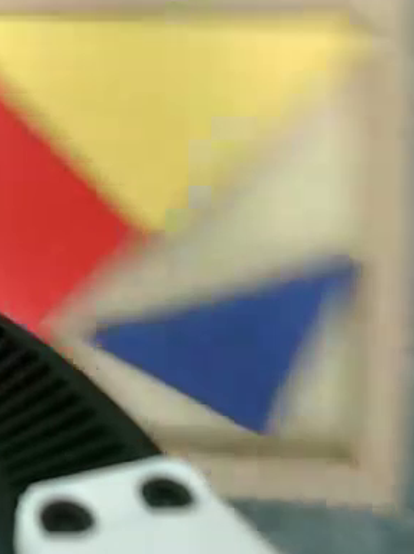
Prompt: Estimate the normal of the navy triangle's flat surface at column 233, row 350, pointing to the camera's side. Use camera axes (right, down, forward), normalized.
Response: [0.30, 0.14, -0.94]

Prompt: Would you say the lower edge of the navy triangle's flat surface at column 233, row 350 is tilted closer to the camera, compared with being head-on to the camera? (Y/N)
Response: N

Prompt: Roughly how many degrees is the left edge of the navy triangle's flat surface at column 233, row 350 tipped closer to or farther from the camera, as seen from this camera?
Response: Closer by 20 deg.

